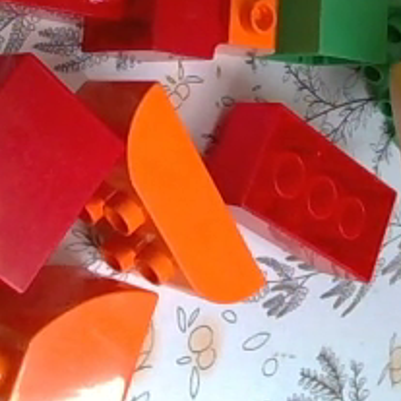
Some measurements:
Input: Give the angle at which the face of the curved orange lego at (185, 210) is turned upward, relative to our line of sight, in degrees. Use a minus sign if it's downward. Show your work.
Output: Normal (right, down, forward): (0.63, 0.12, -0.77)
Result: -10
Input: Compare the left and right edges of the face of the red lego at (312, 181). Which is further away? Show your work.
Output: Normal (right, down, forward): (0.61, 0.10, -0.78)
Result: the right edge
